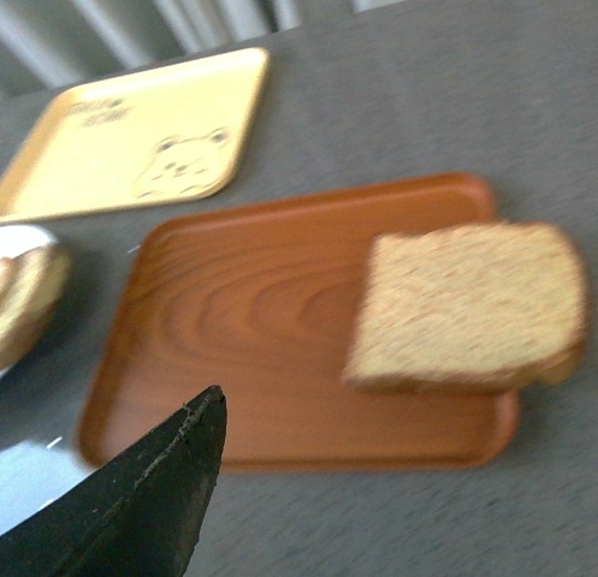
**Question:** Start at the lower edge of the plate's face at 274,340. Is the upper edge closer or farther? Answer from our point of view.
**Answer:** farther

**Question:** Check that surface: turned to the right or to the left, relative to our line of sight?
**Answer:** to the left

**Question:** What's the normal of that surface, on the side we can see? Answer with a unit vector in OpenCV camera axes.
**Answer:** (-0.39, -0.51, -0.77)

